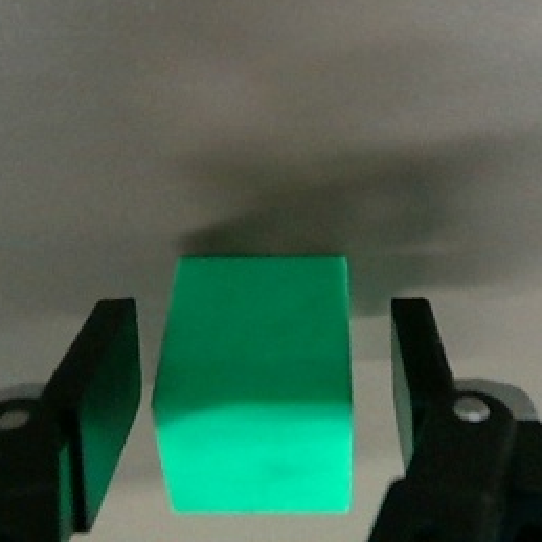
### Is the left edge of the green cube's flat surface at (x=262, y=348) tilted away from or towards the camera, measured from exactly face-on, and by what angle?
Away by 4°

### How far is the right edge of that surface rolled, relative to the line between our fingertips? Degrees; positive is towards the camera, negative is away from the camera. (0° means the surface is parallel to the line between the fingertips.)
1

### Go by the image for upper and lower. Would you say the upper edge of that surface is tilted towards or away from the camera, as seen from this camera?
Away

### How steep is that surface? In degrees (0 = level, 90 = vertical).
90°

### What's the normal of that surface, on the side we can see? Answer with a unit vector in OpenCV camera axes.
[-0.05, -0.68, -0.73]

